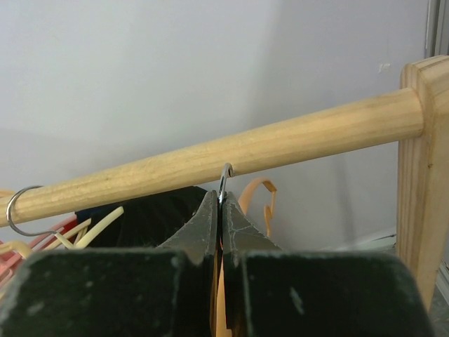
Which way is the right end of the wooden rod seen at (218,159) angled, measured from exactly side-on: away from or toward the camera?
toward
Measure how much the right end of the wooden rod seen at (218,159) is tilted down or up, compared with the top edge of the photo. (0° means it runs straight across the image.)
up by 14°
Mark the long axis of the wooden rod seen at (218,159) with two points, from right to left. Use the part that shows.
(421,109) and (10,210)
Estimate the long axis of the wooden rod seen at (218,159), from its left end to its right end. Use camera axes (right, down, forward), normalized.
[0.92, -0.21, -0.32]
